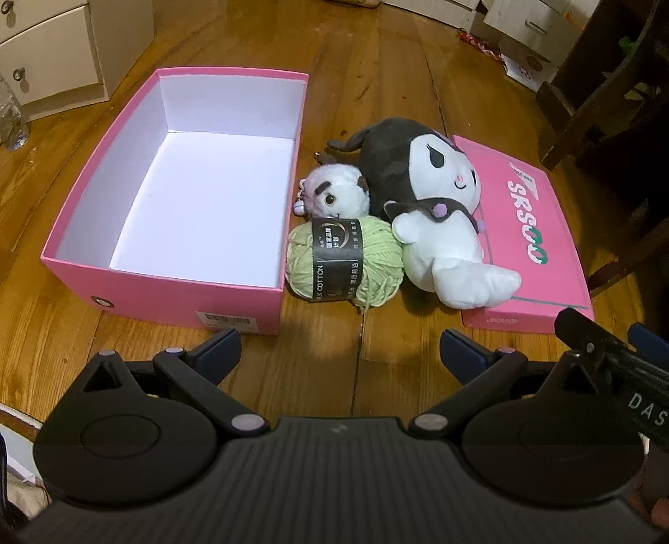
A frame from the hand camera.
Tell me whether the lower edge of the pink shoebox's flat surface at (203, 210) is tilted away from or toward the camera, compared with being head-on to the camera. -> toward
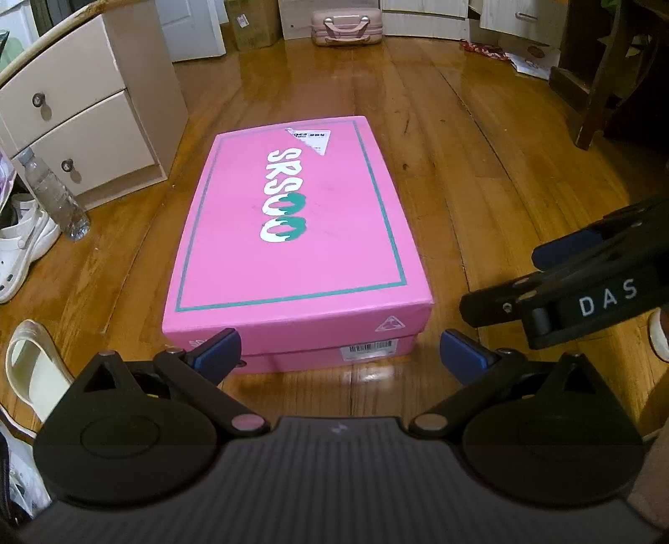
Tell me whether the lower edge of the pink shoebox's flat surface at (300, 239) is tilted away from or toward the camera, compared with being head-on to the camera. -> toward
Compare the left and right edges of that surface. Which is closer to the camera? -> the right edge
